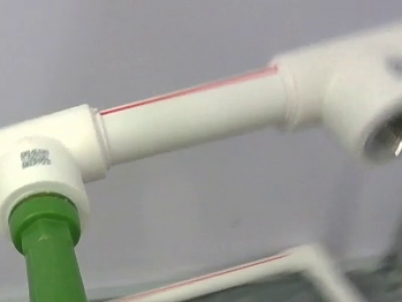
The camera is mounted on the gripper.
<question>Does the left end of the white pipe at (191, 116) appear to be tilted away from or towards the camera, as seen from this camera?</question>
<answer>towards</answer>
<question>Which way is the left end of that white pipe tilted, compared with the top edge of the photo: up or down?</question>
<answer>down</answer>
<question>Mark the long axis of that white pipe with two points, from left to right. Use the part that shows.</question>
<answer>(106, 140) and (286, 90)</answer>
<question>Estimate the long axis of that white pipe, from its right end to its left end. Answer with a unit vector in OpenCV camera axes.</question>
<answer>x=-0.91, y=0.23, z=-0.34</answer>
